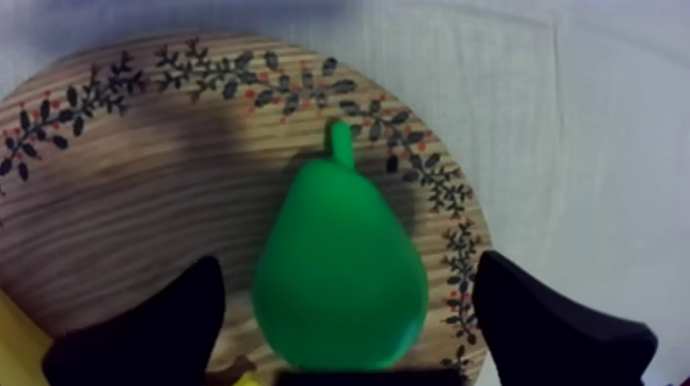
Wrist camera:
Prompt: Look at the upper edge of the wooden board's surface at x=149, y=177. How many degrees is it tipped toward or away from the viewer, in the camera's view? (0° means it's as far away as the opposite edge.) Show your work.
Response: Normal (right, down, forward): [0.33, 0.31, -0.89]
Result: 16° toward the viewer

